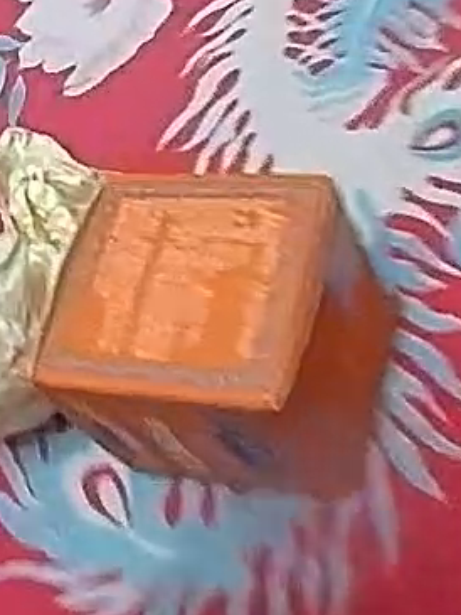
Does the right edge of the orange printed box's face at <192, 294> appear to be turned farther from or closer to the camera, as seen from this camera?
Closer.
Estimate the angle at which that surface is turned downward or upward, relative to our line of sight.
31 deg up.
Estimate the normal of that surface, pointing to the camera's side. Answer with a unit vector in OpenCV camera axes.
x=-0.34, y=-0.46, z=-0.82
